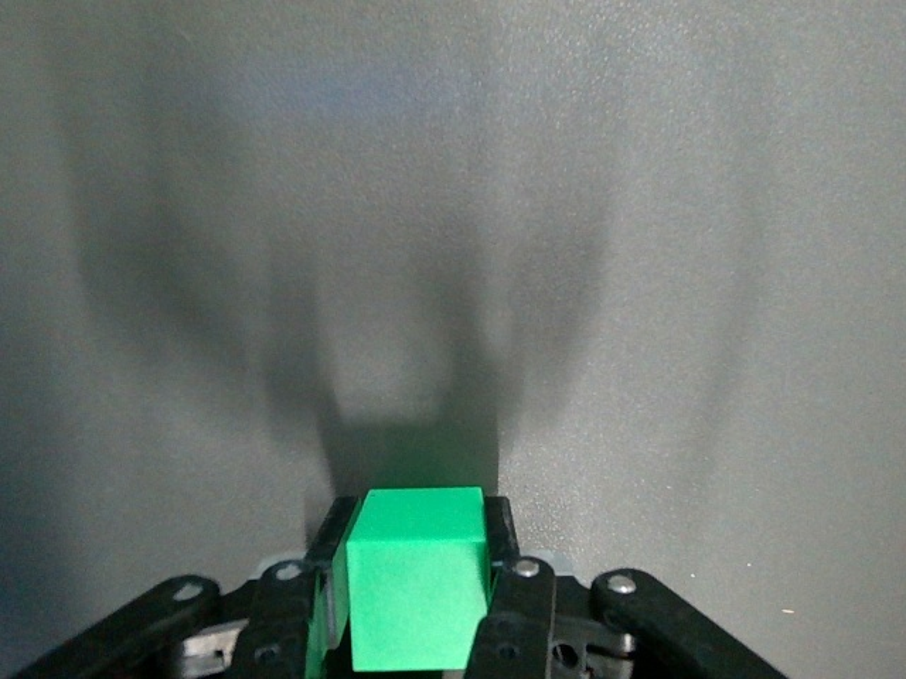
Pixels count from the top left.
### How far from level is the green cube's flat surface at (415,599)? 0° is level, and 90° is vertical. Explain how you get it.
Normal (right, down, forward): [-0.01, 0.03, -1.00]
Up: [-0.01, 0.30, -0.95]
Result: 16 degrees.

